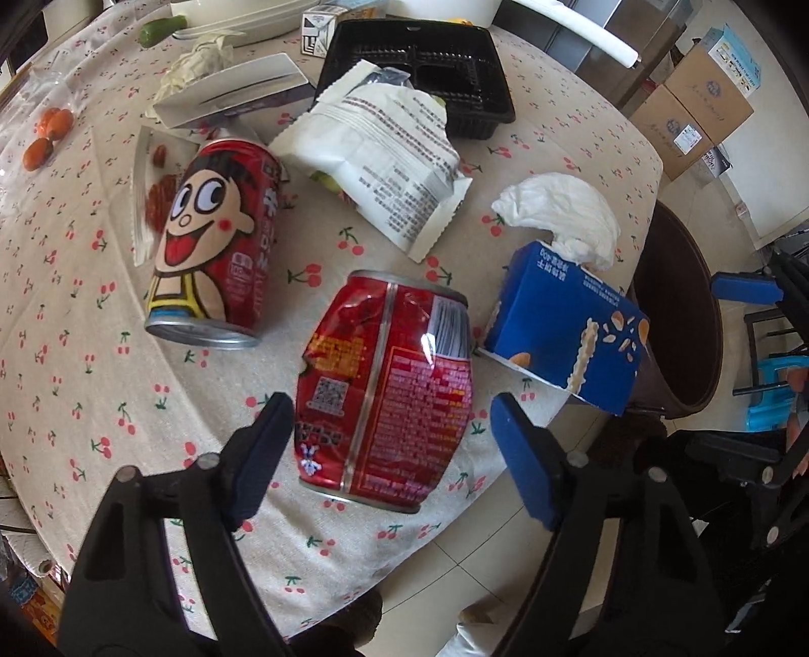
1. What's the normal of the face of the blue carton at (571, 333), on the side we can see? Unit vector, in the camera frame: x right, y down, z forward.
[0.10, -0.01, -1.00]
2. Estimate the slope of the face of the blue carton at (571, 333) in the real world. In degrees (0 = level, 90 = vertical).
14 degrees
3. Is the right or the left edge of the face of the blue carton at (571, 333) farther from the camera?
right
